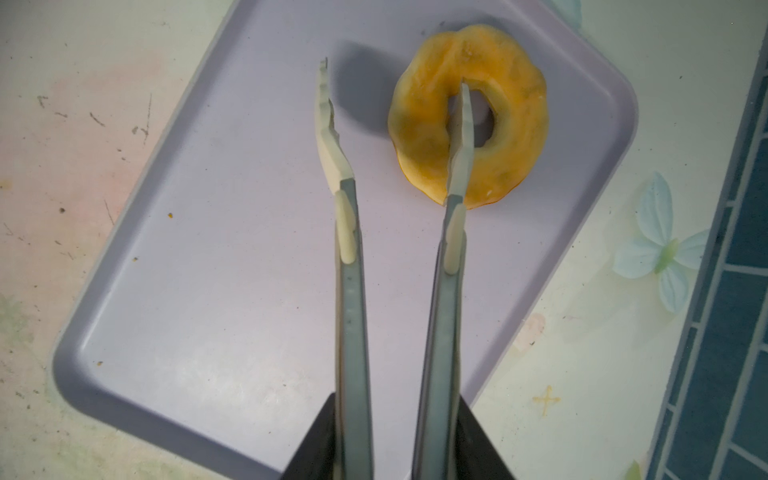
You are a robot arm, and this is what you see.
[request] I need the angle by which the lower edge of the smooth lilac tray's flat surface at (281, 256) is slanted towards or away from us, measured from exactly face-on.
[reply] 9° away from us
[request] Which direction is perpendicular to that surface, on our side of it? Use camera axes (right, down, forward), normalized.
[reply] [0.10, 0.09, -0.99]
